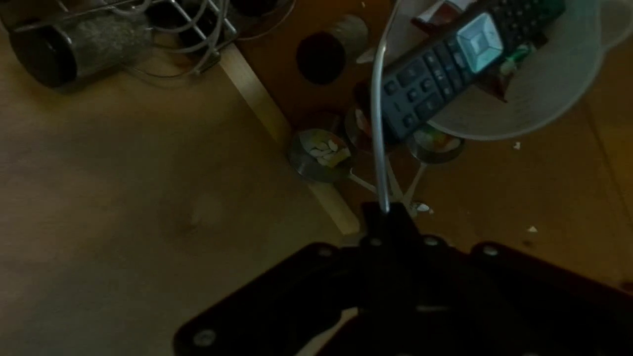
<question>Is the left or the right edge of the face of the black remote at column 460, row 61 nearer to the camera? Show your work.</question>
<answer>Normal (right, down, forward): [0.34, 0.12, -0.93]
Result: Left</answer>
